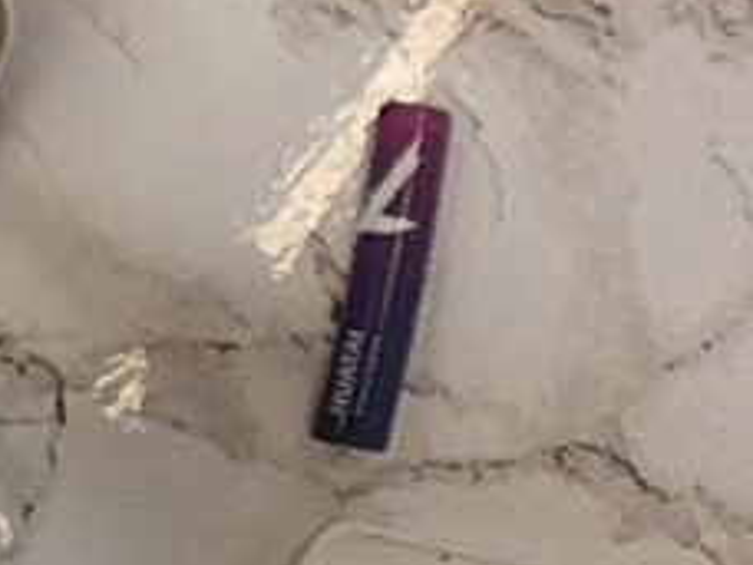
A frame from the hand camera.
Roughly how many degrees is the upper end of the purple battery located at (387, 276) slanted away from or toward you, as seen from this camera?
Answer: Away by 2°.
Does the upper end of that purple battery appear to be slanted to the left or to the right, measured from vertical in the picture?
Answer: Right.
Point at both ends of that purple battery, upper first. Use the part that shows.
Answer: (414, 103) and (349, 447)
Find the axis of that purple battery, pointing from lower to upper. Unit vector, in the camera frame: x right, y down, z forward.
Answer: x=0.16, y=-0.99, z=0.04
